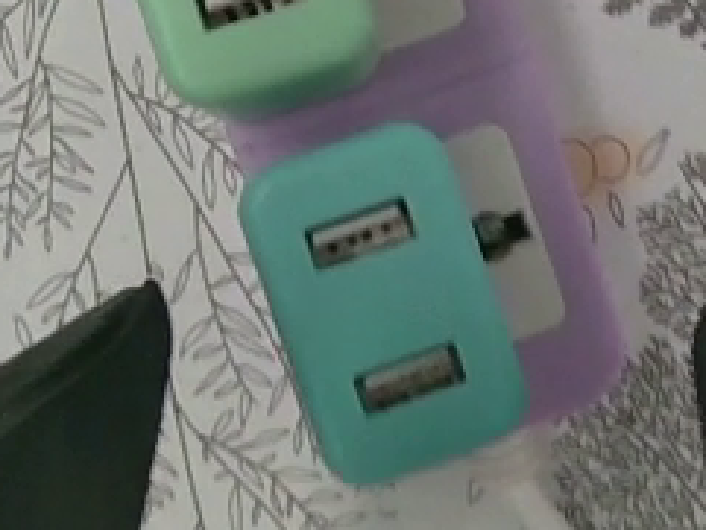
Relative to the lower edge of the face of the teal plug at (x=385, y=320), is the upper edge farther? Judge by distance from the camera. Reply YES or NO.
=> NO
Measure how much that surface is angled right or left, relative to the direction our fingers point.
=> right by 7 deg
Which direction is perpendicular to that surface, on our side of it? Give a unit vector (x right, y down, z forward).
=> [0.01, 0.20, -0.98]
